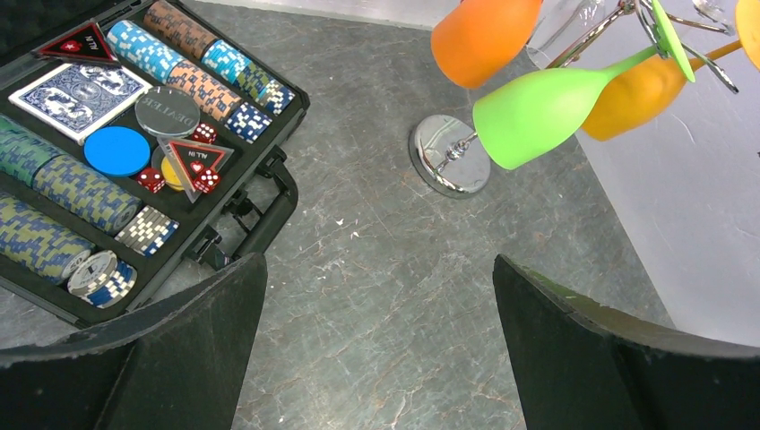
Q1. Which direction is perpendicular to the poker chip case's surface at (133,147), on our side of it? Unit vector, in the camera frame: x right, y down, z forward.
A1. x=0.47, y=-0.37, z=-0.81

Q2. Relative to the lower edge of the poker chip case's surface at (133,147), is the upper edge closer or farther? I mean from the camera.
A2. Farther

